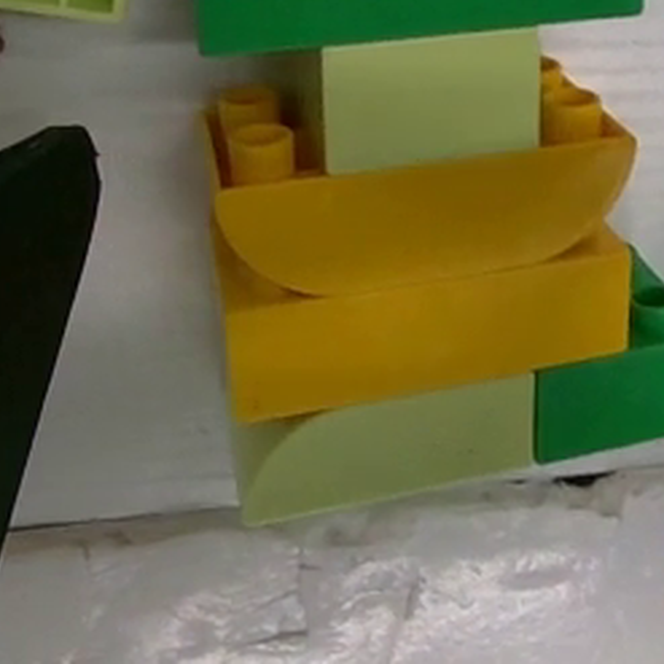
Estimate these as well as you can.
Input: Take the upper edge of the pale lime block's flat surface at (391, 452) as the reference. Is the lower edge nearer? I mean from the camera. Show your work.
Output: Normal (right, down, forward): [0.17, 0.59, -0.79]
Result: nope
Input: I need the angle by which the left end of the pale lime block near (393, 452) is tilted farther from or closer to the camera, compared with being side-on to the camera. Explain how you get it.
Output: Ends: left (238, 487); right (543, 417)
Axis, right to left (right, down, forward): [-0.98, 0.18, -0.08]
Result: 7 degrees closer to the camera
